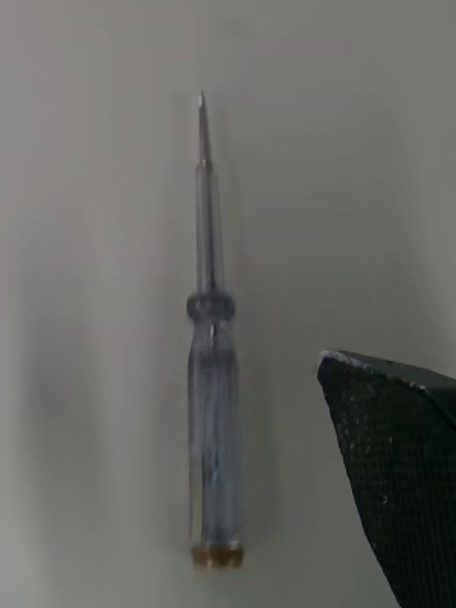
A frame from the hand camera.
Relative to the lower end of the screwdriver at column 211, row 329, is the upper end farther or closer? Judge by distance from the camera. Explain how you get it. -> Ends: upper column 200, row 93; lower column 220, row 567
Axis, lower to upper (right, down, forward): (-0.05, -0.95, 0.32)
Result: farther
